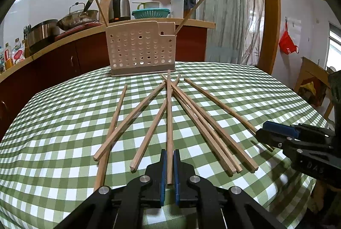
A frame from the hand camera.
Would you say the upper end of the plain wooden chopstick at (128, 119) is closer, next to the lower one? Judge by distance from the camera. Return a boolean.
False
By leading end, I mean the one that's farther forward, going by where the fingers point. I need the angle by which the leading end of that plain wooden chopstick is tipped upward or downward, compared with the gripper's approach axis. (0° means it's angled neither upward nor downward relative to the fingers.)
21 deg upward.
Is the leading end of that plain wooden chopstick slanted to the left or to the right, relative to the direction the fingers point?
To the right.
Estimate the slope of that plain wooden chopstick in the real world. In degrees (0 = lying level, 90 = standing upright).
3 deg.
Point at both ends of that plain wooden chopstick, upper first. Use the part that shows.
(165, 81) and (94, 160)
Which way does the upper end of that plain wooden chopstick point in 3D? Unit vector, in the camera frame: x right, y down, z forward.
(0.29, -0.53, 0.80)
